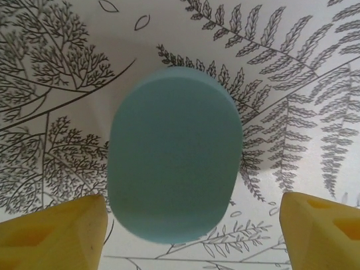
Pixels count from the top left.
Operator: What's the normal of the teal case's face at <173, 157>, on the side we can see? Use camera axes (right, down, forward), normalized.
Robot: (-0.02, 0.40, -0.92)
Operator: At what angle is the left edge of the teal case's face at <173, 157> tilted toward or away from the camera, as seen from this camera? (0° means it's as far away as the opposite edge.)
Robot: Away from the camera by 3 deg
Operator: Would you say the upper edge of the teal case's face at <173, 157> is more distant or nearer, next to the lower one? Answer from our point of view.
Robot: Nearer
